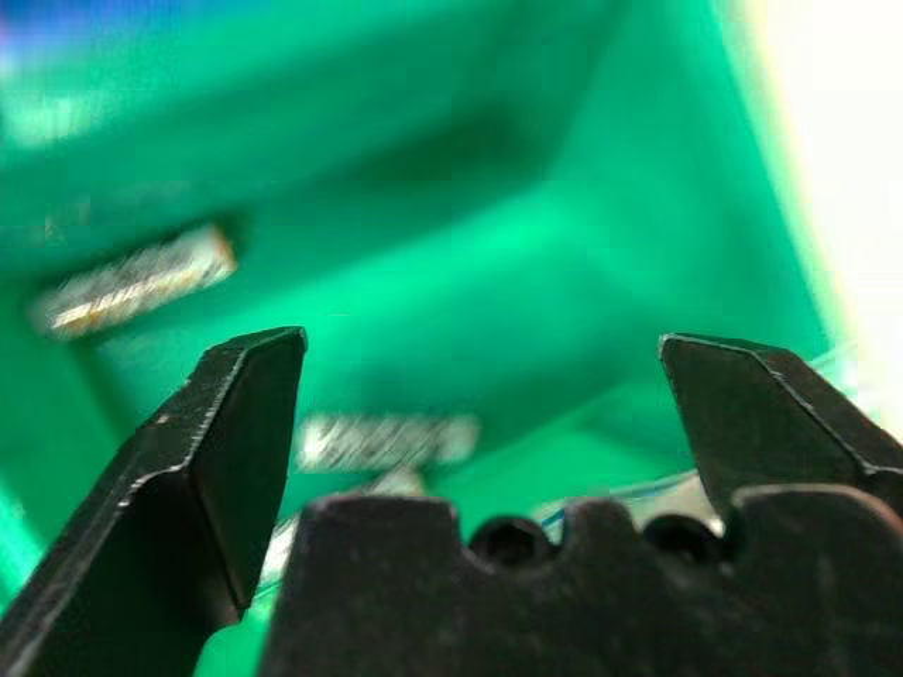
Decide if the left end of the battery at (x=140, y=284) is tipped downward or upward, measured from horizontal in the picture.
down
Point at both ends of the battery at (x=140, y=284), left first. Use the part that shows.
(x=36, y=326) and (x=230, y=247)
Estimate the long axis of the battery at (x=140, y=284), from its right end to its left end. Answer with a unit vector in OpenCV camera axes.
(-0.88, 0.42, -0.23)
